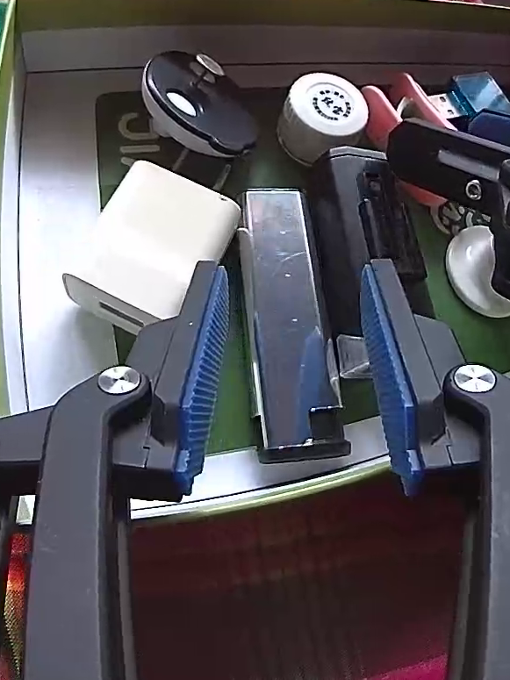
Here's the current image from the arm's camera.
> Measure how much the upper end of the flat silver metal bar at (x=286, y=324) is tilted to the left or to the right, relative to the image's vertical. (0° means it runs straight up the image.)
8 degrees left
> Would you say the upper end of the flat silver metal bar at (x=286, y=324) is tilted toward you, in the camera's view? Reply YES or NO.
NO
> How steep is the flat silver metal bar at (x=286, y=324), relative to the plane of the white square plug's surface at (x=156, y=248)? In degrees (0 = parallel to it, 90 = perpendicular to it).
2 degrees
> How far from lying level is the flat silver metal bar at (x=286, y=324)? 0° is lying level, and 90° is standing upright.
0 degrees
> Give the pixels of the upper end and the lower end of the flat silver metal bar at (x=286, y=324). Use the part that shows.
(x=268, y=187) and (x=305, y=460)
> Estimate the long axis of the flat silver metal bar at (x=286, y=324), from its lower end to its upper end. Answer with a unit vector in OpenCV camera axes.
(-0.10, -0.96, 0.27)
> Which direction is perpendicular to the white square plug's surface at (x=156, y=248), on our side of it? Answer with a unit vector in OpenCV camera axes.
(0.19, -0.32, -0.93)
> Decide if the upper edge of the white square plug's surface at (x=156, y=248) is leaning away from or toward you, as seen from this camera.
Away
